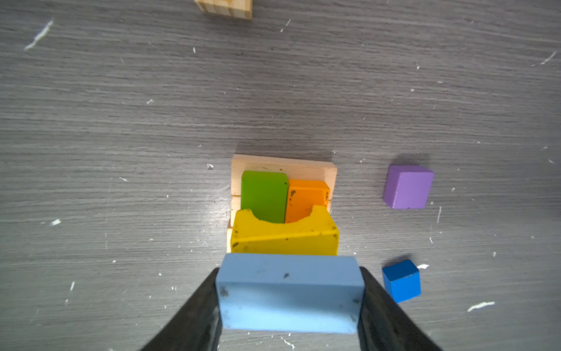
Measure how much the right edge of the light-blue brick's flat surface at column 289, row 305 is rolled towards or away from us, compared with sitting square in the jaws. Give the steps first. Normal (right, down, forward): [-0.08, 0.36, -0.93]
Line between the fingertips: [1.00, 0.00, -0.02]
Result: 4° towards us.
